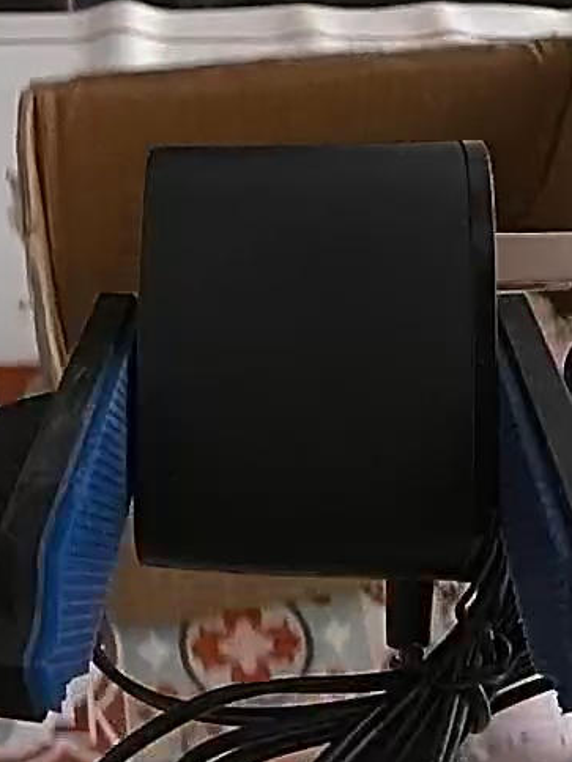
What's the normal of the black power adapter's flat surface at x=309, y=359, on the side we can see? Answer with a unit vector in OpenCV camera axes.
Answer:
x=-0.05, y=0.00, z=-1.00
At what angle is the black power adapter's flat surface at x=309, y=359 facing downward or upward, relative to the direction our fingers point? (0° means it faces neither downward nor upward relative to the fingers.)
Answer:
Up by 33 degrees
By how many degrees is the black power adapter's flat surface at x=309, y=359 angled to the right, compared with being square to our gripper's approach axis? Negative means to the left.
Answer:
-3
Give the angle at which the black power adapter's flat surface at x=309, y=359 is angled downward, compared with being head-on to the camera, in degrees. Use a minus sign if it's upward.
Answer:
-1
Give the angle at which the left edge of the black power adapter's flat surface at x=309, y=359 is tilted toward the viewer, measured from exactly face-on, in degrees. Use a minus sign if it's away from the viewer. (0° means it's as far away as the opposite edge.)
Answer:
-2
